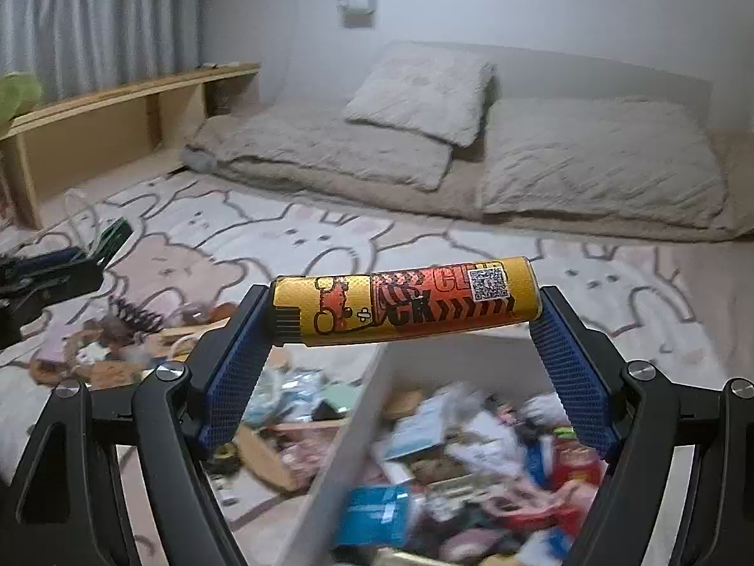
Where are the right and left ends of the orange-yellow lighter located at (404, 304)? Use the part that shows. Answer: (538, 286) and (269, 313)
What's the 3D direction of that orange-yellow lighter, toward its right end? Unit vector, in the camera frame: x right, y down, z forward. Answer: x=0.99, y=-0.09, z=-0.05
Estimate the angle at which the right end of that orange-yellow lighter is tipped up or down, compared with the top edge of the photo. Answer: Up by 6 degrees
